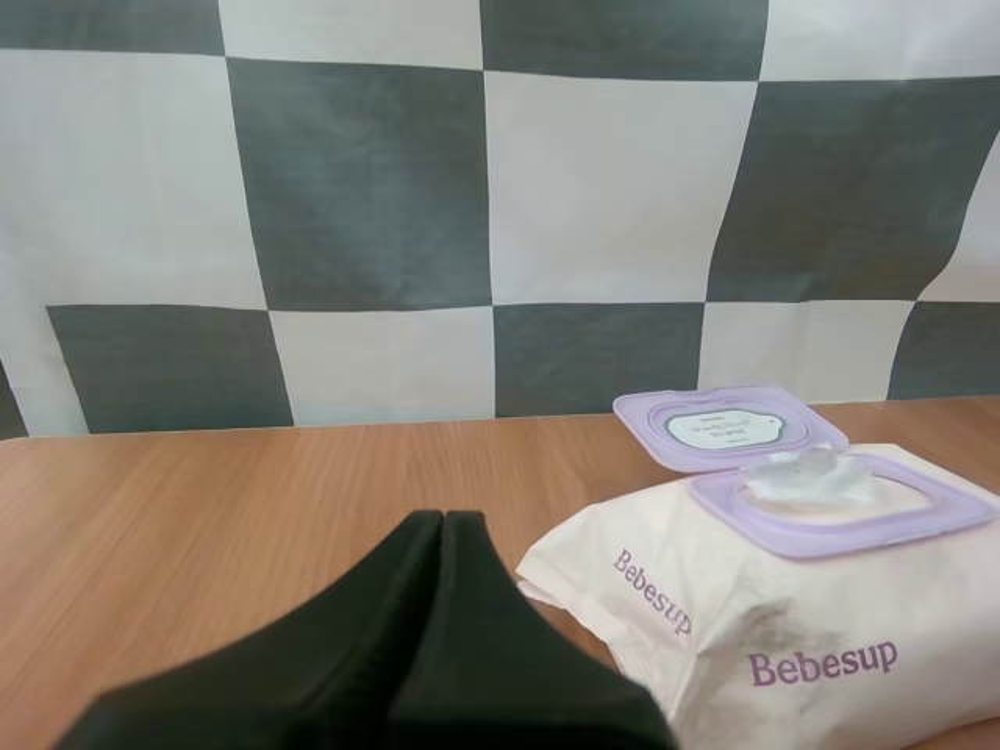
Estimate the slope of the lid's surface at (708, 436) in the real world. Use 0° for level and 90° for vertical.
6°
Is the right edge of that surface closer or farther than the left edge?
Farther
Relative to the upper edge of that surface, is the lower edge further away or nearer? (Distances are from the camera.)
Nearer
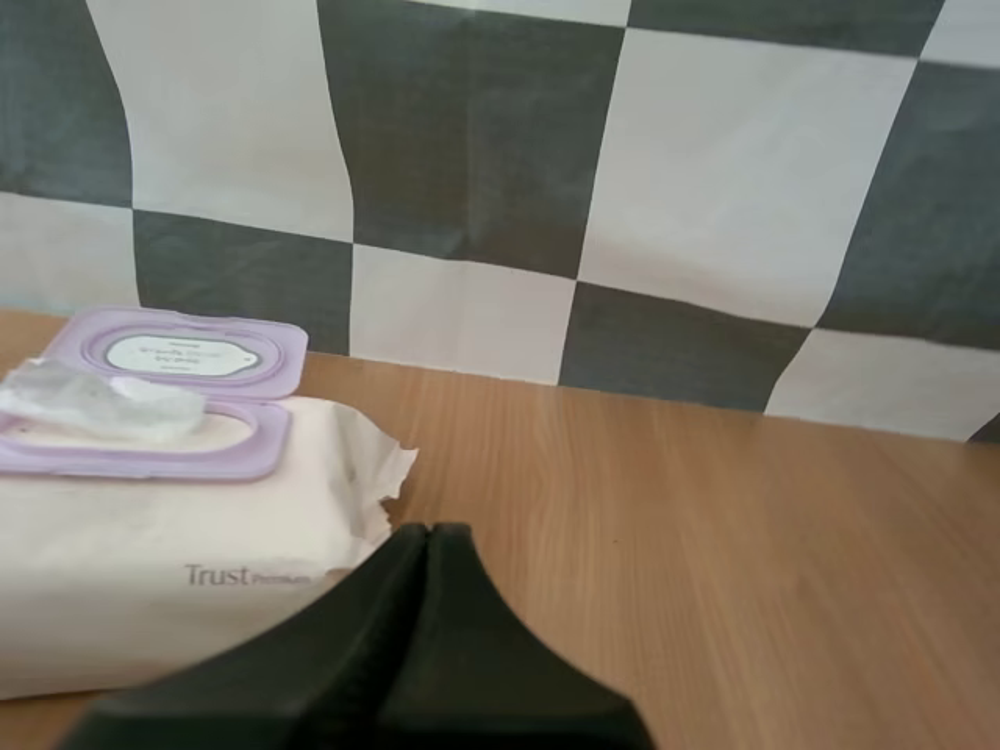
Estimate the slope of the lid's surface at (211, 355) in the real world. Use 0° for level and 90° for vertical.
4°
